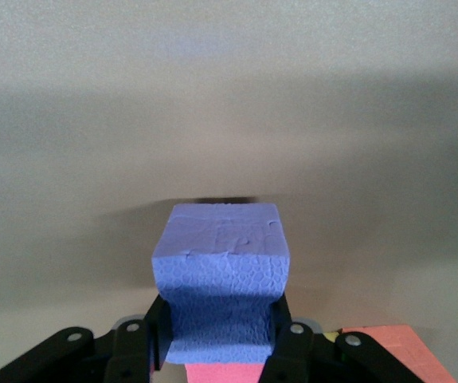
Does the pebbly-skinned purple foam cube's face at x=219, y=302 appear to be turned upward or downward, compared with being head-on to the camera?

down

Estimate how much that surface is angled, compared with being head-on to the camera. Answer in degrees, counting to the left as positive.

4

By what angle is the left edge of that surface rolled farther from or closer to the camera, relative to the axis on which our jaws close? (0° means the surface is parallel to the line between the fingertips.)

0°

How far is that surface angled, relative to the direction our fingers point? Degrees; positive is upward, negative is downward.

-13

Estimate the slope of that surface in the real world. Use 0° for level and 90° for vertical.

9°

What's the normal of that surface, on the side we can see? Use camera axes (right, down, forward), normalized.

(-0.03, 0.30, -0.95)

